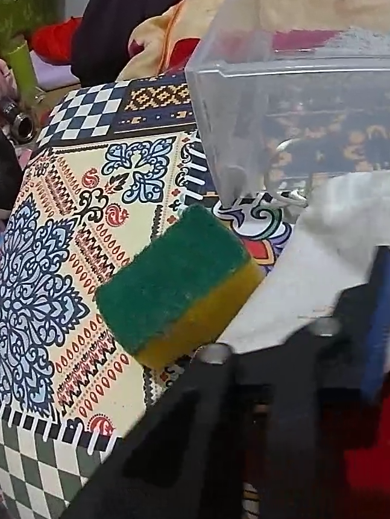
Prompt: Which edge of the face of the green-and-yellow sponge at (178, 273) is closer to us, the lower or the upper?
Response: lower

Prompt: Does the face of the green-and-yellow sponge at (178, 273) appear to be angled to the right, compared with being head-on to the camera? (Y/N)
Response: N

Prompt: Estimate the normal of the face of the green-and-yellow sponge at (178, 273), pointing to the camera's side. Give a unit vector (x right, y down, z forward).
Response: [-0.29, -0.49, -0.82]

